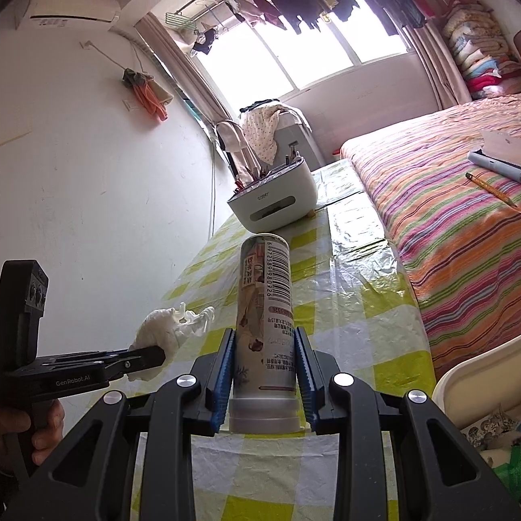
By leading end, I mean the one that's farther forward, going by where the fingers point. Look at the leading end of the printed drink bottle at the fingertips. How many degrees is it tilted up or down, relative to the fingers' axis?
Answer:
42 deg up.
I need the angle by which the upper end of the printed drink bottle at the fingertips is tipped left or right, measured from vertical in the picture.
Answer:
1 deg right.
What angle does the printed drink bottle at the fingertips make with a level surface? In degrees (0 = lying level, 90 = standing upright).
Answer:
24 deg.
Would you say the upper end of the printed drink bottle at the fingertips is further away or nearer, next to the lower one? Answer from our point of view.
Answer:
Further away.
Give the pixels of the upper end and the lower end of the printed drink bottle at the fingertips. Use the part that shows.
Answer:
(267, 233) and (262, 434)
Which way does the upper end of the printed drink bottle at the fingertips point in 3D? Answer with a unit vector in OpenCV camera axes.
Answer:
x=0.03, y=-0.81, z=0.59
